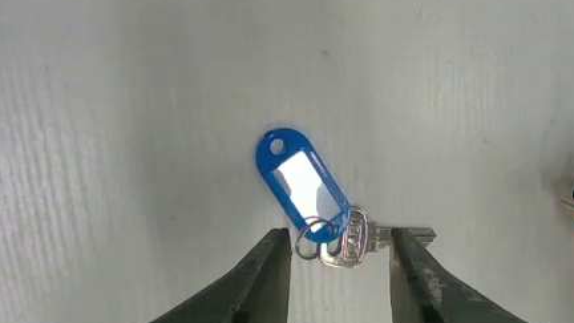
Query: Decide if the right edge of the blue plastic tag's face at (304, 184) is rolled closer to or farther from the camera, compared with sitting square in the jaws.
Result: Farther from the camera
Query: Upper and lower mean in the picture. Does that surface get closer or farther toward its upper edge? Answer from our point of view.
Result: Closer
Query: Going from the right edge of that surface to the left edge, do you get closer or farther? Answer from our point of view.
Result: Closer
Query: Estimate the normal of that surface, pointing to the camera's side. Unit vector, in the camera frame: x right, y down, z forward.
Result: [0.28, 0.12, -0.95]
